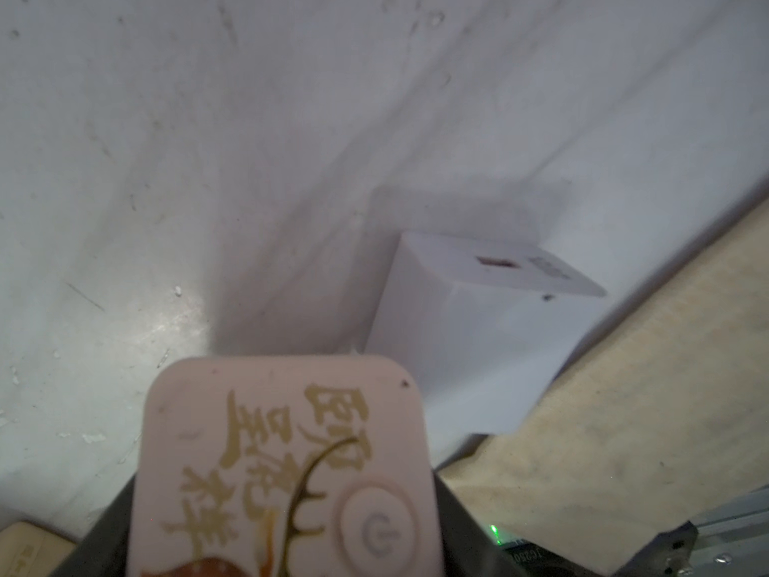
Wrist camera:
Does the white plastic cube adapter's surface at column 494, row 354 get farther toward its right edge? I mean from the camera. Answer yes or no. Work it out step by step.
Normal (right, down, forward): [0.32, 0.52, -0.80]
Result: yes
